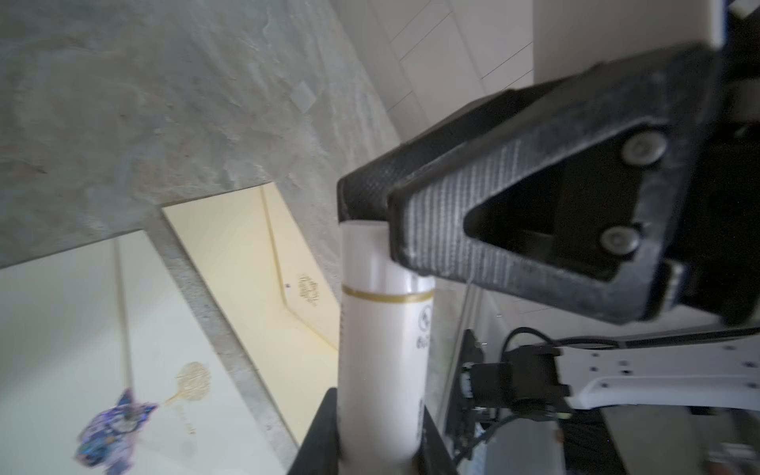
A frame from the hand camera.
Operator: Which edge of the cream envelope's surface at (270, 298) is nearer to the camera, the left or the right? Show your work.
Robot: Normal (right, down, forward): (0.75, -0.35, -0.56)
Result: The left edge
